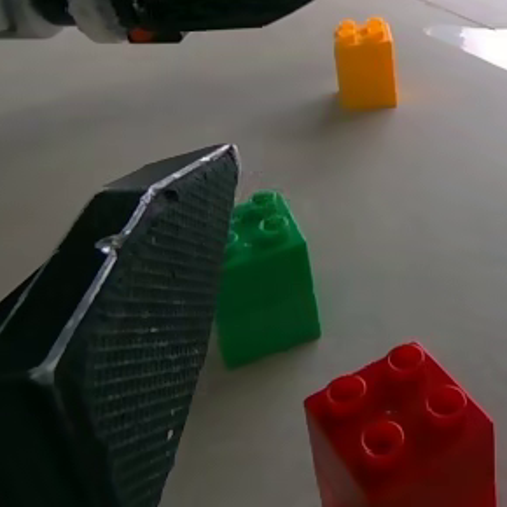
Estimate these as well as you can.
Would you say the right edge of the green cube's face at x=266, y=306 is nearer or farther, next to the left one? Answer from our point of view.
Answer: farther
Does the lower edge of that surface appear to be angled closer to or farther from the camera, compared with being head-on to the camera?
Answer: farther
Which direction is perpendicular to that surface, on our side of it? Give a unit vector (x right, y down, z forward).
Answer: [0.21, 0.50, -0.84]
